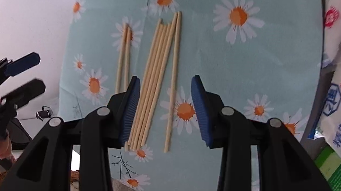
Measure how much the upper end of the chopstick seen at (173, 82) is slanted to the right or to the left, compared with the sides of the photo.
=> 5 degrees right
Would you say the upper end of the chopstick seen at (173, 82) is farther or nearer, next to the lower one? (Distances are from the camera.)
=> Nearer
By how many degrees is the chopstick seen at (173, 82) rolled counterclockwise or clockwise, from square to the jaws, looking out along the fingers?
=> 5 degrees CW
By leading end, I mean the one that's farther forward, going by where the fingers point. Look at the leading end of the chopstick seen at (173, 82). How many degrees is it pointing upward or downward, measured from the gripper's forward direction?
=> 70 degrees up
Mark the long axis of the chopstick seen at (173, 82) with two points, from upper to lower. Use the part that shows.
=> (179, 11) and (166, 152)
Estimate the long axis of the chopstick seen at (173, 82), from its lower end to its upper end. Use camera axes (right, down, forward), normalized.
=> [0.08, -0.97, -0.24]
